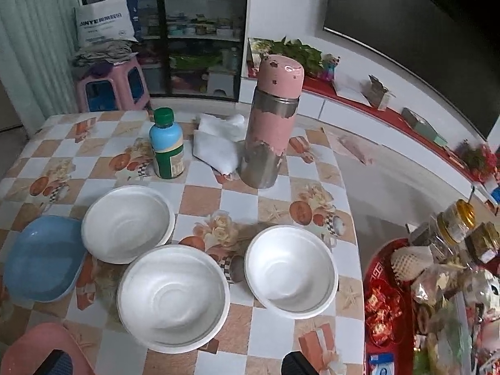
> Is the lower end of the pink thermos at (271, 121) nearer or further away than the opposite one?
Further away.
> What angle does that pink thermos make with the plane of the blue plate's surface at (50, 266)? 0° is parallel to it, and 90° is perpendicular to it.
86 degrees.
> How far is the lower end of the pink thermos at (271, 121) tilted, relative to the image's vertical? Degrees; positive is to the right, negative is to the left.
-13
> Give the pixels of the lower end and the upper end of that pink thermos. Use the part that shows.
(254, 188) and (284, 55)
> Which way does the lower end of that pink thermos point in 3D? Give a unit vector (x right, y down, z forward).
(-0.19, 0.71, 0.68)
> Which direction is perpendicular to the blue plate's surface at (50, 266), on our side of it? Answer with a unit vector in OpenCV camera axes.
(0.21, -0.66, -0.72)
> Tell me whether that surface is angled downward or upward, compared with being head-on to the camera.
Up.
